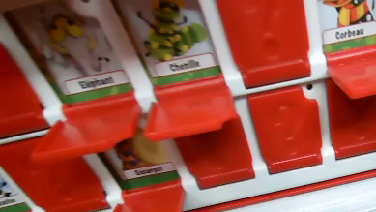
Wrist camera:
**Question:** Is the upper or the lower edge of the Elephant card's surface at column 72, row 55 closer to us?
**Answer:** The upper edge

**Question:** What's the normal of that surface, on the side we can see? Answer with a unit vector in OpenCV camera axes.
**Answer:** [-0.04, 0.42, -0.91]

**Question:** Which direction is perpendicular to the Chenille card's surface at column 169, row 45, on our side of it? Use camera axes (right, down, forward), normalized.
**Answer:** [-0.08, 0.40, -0.91]

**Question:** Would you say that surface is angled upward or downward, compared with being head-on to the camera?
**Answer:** Downward

